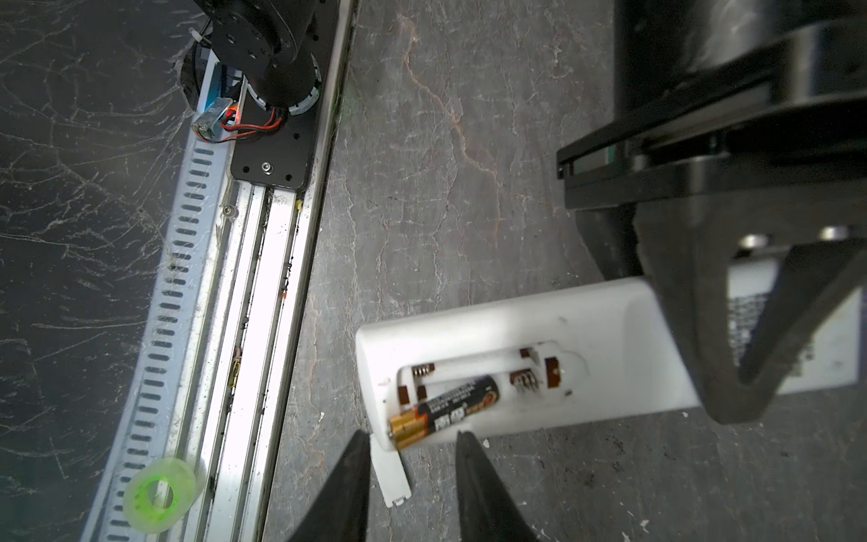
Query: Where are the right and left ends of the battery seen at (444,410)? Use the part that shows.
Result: (496,385) and (390,436)
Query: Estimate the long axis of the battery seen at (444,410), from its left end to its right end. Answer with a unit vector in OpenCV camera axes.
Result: [0.91, -0.32, 0.25]
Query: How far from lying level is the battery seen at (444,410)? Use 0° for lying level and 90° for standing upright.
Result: 3°
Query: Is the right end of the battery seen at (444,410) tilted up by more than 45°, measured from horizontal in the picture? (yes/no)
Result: no
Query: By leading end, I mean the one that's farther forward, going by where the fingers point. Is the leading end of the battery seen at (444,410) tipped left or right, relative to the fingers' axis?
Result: right
